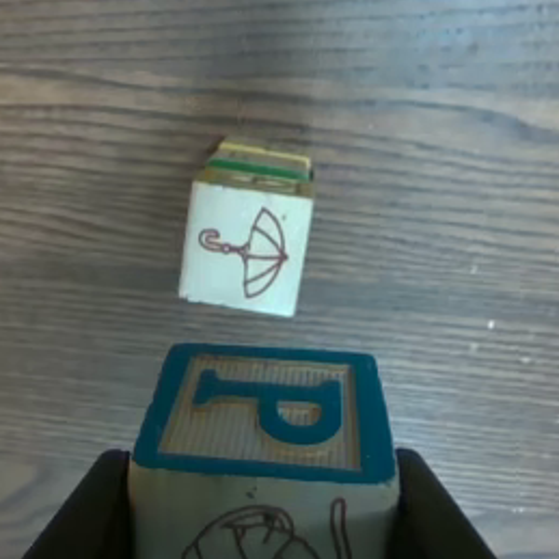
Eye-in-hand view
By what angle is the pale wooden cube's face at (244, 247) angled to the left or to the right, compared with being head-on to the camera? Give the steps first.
Normal (right, down, forward): [-0.08, 0.25, -0.97]
Result: 7° to the left
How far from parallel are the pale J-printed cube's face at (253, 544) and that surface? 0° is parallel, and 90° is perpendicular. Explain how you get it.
Normal (right, down, forward): [-0.04, 0.25, -0.97]
Other normal: [-0.08, 0.25, -0.97]
Result: 2°
